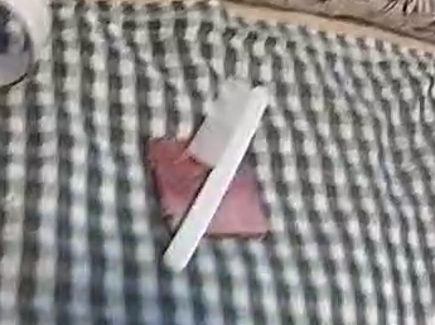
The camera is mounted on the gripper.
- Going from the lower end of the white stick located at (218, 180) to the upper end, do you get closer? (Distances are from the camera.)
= no
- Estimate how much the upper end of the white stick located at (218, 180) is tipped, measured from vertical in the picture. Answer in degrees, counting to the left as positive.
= -27
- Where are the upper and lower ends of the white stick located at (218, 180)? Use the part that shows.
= (263, 88) and (169, 270)
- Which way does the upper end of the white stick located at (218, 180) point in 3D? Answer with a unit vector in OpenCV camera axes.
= [0.33, -0.59, 0.74]
